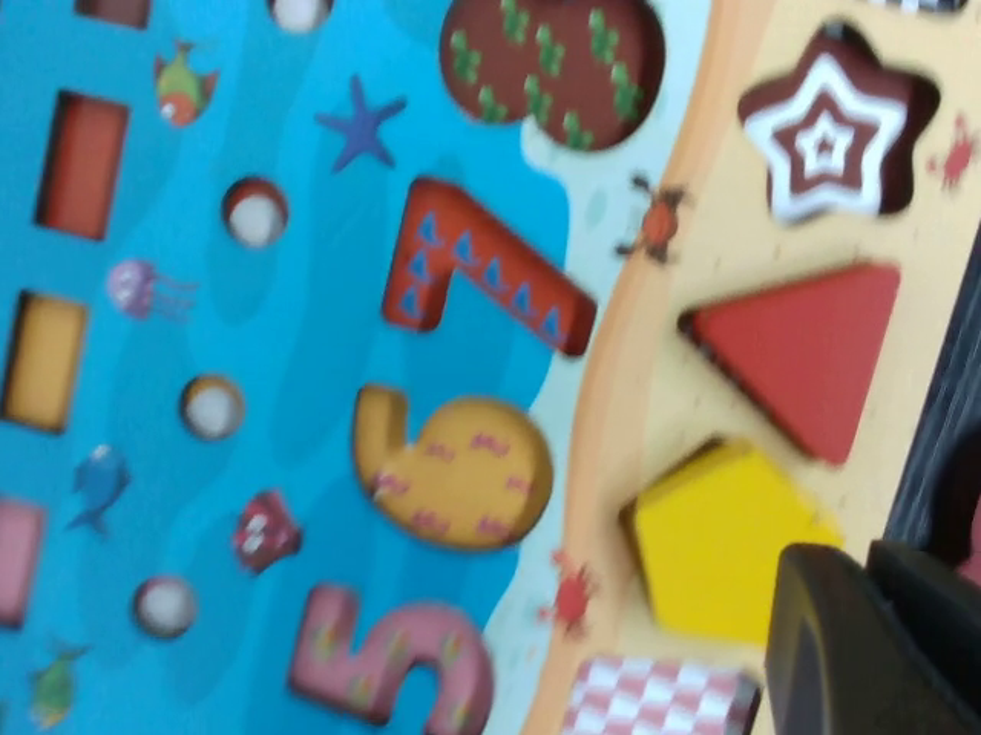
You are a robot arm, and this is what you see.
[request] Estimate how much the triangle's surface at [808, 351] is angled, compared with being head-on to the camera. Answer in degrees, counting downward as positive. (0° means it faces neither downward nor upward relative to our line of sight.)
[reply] 3
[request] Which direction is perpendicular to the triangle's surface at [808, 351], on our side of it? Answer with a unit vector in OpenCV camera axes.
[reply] [-0.02, 0.06, -1.00]
